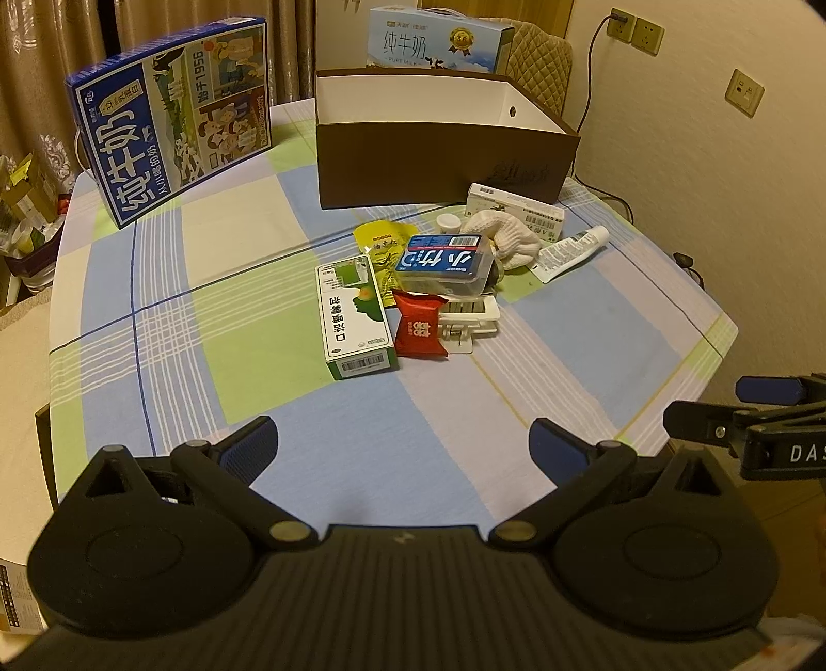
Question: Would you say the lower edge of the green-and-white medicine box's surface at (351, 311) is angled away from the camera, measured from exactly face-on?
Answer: no

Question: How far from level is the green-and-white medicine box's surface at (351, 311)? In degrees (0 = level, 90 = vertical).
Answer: 9 degrees

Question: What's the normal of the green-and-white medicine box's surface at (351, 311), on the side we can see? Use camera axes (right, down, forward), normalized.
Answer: [-0.06, -0.58, -0.81]

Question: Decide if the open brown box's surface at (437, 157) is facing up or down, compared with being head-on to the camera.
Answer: down

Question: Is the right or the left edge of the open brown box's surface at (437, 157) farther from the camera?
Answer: the right edge

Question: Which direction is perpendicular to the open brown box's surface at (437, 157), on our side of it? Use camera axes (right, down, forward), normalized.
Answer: [0.21, 0.82, -0.53]

